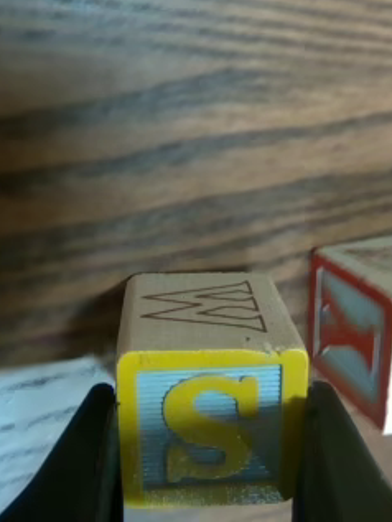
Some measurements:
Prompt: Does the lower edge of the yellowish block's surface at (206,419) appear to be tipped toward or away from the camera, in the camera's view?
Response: Away.

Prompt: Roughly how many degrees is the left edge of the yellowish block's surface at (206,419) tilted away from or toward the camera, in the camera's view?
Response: 4° toward.

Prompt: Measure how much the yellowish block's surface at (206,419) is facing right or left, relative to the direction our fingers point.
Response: 3° right.

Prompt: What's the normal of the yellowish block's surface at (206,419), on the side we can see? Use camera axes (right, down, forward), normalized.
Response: x=0.04, y=0.23, z=-0.97

